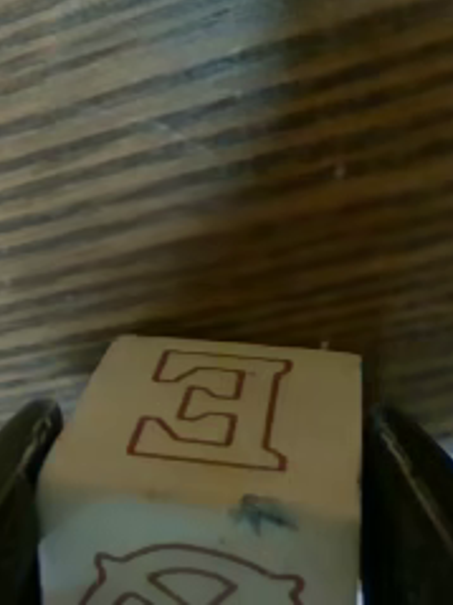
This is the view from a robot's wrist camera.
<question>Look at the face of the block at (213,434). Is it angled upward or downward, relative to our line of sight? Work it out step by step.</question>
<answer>Normal (right, down, forward): [0.02, -0.88, -0.47]
Result: Up</answer>
